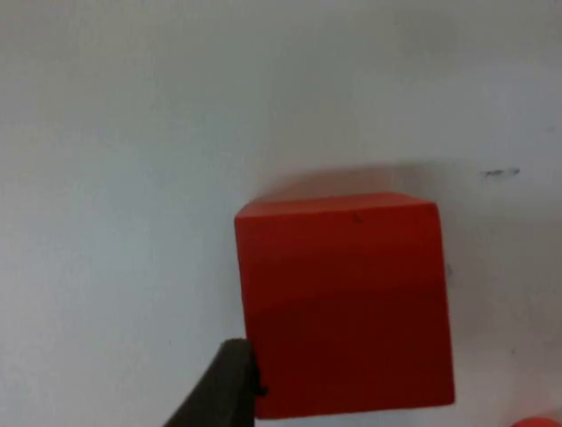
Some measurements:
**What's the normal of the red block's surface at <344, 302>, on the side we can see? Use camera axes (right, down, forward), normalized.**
(0.01, 0.05, -1.00)

